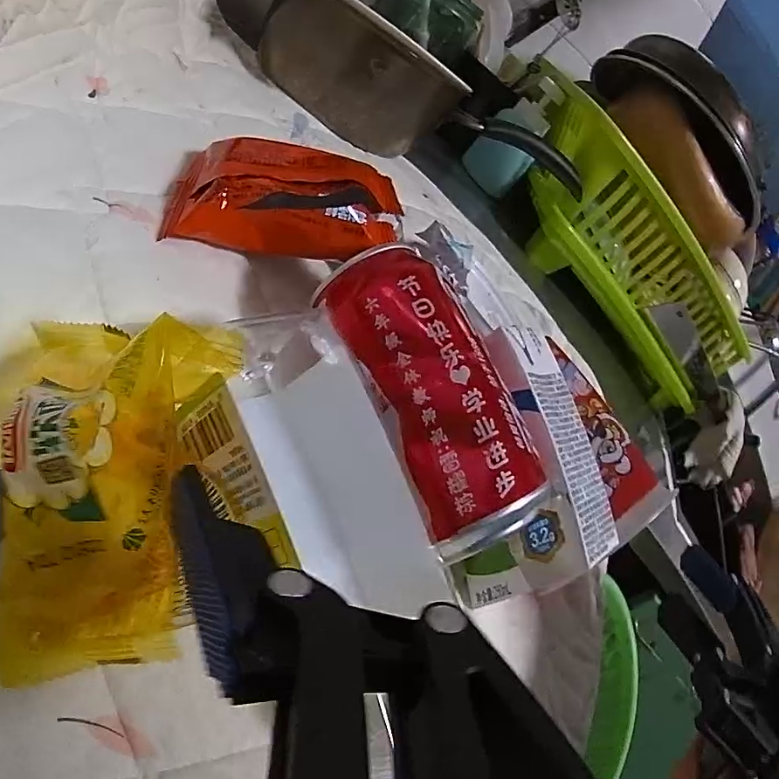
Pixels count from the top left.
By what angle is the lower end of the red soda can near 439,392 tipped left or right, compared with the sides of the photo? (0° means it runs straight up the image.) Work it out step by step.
Ends: lower 499,539; upper 362,250
Result: 25 degrees right
